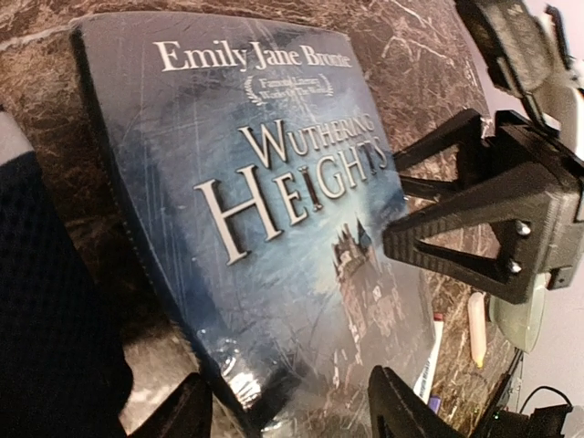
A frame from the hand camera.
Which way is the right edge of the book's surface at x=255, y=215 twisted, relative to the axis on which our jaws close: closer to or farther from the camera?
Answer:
farther from the camera
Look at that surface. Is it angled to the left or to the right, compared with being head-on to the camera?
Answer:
to the right
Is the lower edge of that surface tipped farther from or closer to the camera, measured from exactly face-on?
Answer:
closer to the camera
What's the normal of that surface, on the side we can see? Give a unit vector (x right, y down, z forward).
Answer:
(0.68, -0.14, -0.72)
